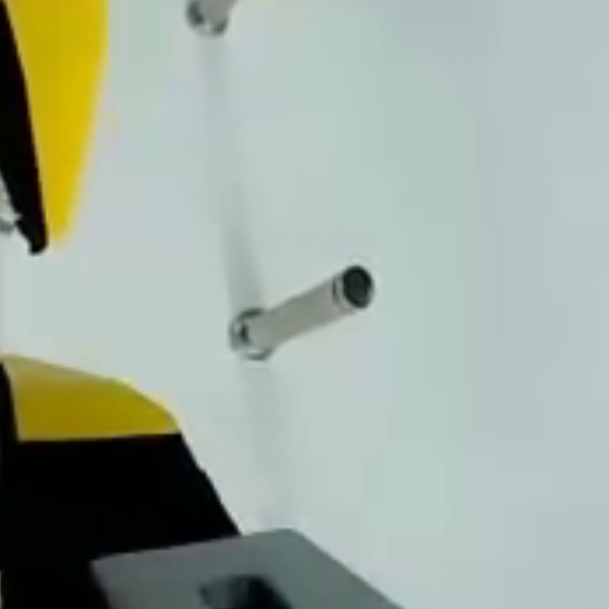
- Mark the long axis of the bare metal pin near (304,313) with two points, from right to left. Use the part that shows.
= (373,279) and (233,344)
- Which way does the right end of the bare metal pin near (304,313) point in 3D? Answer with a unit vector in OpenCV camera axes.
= x=0.53, y=-0.23, z=-0.82
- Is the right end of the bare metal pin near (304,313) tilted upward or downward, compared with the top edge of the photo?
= up
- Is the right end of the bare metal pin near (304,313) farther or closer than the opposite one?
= closer
